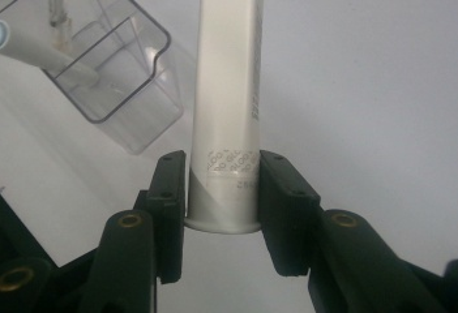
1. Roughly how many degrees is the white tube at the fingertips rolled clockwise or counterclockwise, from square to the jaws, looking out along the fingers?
clockwise by 3°
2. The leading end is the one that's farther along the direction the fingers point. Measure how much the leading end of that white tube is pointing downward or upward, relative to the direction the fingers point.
upward by 70°
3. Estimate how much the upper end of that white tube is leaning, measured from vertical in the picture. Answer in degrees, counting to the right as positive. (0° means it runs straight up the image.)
3
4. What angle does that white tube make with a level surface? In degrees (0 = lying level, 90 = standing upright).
9°
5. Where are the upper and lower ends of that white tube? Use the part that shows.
[233, 0] and [221, 233]
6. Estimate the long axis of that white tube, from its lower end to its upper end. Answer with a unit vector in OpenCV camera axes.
x=0.05, y=-1.00, z=0.05
